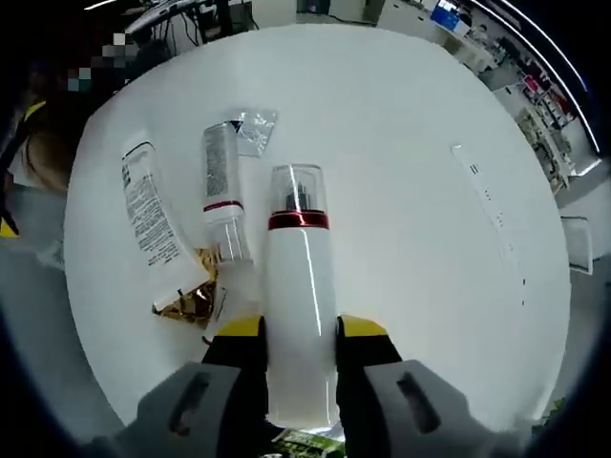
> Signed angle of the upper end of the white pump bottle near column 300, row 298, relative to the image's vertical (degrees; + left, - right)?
0
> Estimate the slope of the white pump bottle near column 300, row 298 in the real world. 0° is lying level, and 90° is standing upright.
8 deg
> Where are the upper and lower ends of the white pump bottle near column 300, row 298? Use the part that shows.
column 300, row 163 and column 301, row 429
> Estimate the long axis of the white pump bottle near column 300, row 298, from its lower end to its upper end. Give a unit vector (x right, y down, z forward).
(-0.01, -0.92, 0.39)
